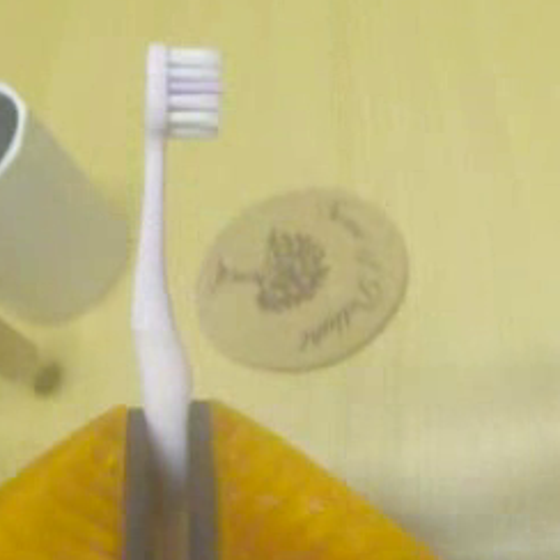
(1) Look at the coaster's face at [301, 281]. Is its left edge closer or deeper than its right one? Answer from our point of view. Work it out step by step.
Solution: Normal (right, down, forward): (-0.28, -0.46, -0.84)
Result: Deeper
